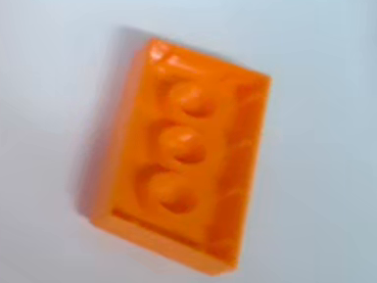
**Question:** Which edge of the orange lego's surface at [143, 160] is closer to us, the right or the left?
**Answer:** the left edge

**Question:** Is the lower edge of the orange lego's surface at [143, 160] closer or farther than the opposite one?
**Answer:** closer

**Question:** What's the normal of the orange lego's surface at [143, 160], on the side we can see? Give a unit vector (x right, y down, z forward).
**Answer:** [0.47, -0.37, -0.80]

